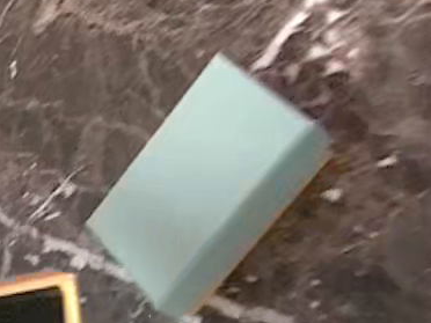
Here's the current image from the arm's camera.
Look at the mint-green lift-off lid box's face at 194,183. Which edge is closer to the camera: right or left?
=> The right edge
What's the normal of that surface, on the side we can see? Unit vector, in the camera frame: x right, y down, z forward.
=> (-0.46, -0.36, -0.81)
